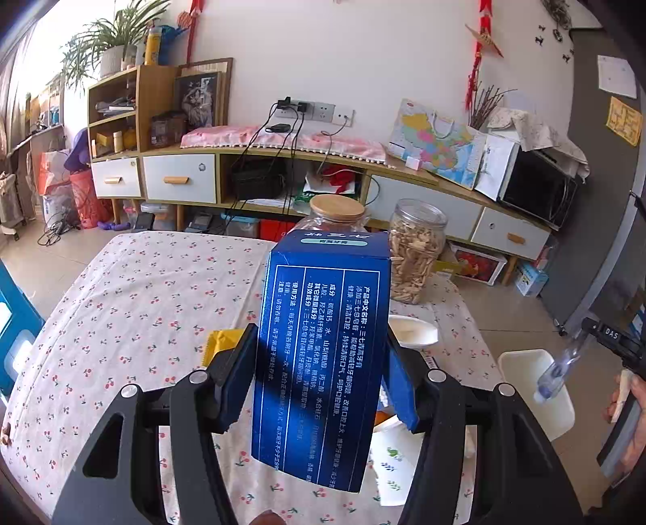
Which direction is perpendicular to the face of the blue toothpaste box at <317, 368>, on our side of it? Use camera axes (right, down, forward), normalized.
x=-0.20, y=-0.26, z=-0.95
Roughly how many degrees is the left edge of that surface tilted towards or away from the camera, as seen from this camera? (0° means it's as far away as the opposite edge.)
away from the camera by 13°
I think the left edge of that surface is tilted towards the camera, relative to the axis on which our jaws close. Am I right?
no
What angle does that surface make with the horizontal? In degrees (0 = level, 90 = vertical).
43°
